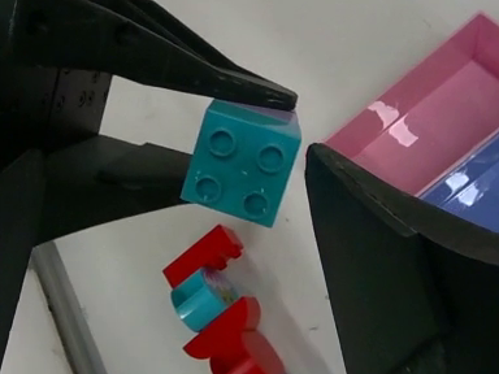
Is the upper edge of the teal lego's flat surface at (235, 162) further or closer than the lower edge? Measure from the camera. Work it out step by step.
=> Normal (right, down, forward): [-0.09, 0.31, -0.95]
Result: Closer.
